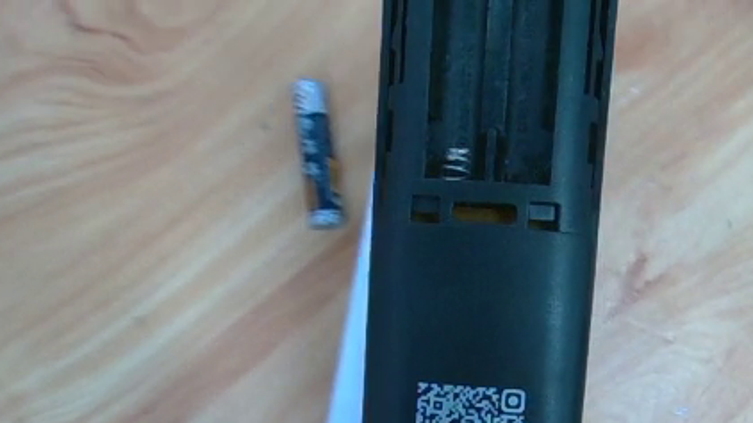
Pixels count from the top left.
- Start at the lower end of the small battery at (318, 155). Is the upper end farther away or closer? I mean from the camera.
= Farther away
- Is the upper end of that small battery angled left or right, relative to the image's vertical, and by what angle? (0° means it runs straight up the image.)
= 9° left
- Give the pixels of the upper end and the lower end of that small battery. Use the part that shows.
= (306, 79) and (329, 228)
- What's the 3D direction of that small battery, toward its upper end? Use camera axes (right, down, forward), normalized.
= x=-0.13, y=-0.97, z=0.20
